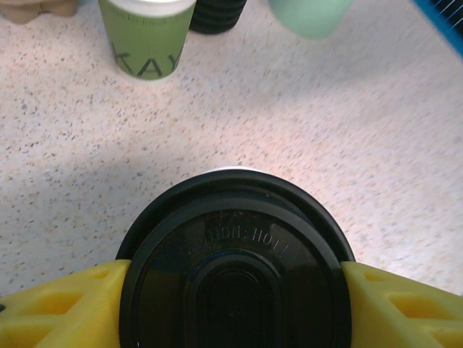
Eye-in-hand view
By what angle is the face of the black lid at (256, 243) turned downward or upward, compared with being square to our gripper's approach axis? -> Upward by 31 degrees.
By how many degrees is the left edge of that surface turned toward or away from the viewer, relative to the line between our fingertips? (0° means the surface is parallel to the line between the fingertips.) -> Toward the viewer by 2 degrees.
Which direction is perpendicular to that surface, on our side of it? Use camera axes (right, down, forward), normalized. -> (0.02, -0.07, -1.00)
